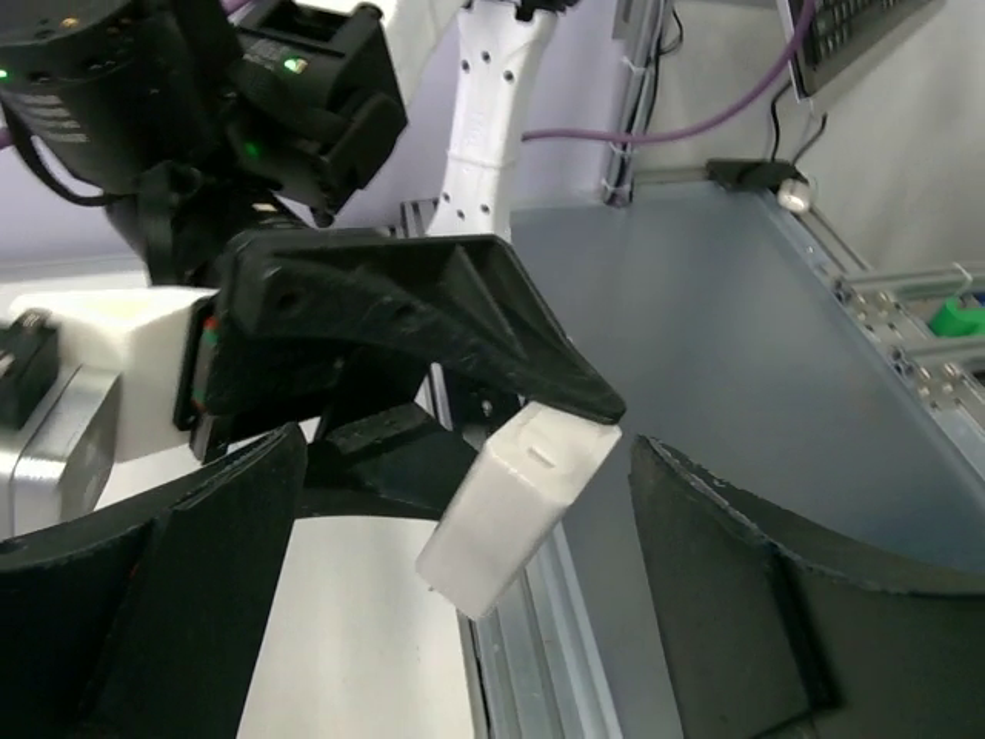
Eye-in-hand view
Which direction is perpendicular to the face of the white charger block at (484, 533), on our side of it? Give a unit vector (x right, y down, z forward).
x=-0.45, y=0.28, z=-0.84
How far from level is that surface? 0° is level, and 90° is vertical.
64°.
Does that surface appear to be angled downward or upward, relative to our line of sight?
Down.
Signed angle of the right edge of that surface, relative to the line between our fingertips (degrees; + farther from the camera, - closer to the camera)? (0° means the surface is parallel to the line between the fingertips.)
-27
